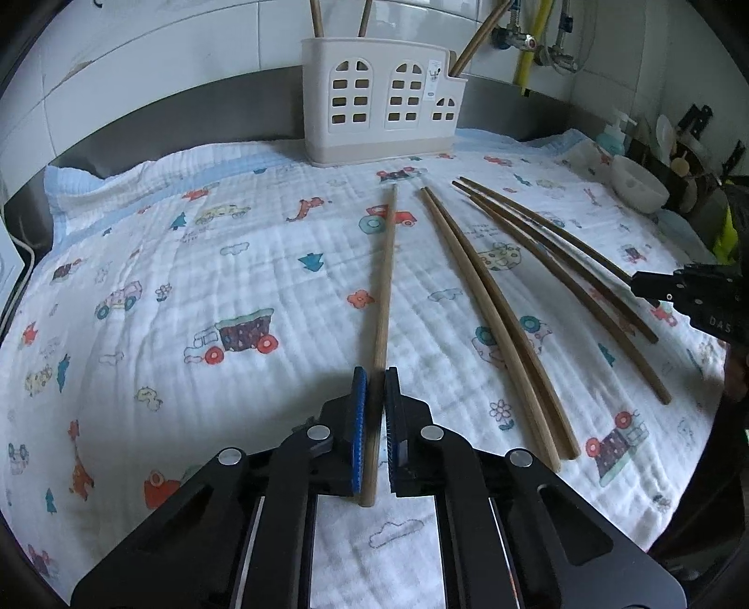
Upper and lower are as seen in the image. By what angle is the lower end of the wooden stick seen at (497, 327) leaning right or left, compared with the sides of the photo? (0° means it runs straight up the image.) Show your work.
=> Ends: lower (554, 473); upper (421, 189)
Result: 25 degrees right
